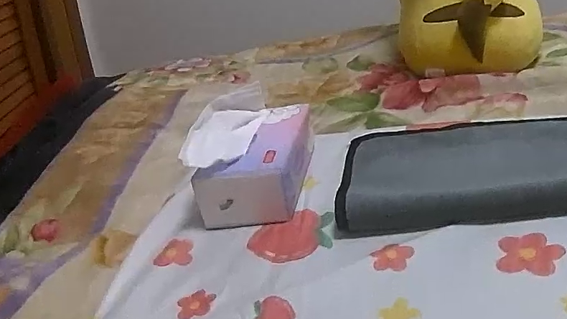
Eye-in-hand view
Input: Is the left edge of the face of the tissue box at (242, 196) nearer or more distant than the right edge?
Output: More distant
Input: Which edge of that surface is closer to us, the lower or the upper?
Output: Upper
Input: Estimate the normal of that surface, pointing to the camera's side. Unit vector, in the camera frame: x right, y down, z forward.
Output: [-0.20, 0.41, -0.89]
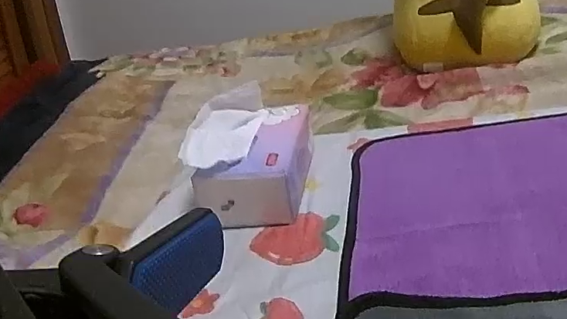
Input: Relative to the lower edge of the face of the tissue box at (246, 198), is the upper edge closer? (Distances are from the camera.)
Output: Yes
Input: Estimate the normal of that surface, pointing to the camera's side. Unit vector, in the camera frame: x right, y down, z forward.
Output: [-0.18, 0.42, -0.89]
